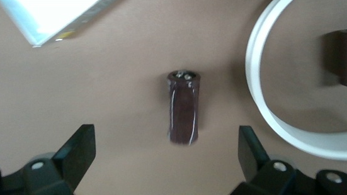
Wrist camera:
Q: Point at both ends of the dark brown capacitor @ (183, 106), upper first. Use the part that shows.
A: (183, 70) and (183, 144)
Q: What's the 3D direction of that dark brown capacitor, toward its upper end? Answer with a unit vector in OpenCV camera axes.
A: x=-0.01, y=-0.94, z=-0.35
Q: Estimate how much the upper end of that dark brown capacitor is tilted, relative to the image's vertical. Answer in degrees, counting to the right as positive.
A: 0
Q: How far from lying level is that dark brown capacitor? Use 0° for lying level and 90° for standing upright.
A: 3°.
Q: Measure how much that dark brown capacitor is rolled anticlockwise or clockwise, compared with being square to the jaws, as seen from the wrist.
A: 1° clockwise.
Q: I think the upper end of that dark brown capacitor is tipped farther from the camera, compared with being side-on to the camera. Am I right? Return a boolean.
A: False
